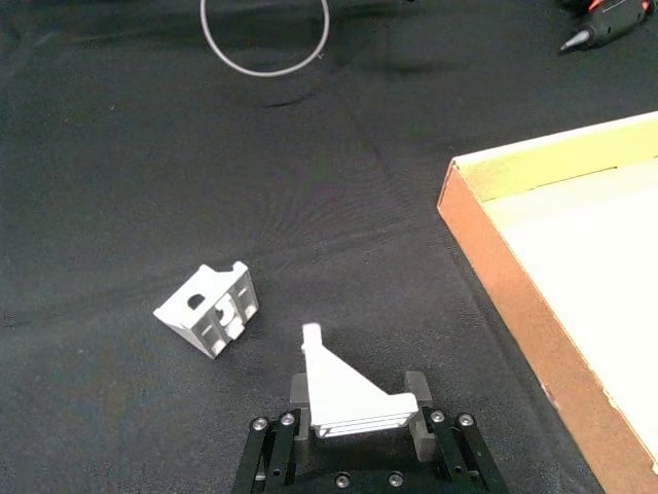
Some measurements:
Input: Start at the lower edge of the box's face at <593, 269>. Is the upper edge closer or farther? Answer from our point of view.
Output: farther
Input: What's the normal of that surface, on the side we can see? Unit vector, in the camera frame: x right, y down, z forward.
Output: (0.00, -0.56, -0.83)
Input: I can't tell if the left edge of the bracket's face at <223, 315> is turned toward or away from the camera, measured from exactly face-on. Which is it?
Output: toward
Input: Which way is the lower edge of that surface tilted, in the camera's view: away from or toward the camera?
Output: away
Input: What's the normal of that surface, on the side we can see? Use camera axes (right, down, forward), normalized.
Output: (0.81, 0.48, -0.33)
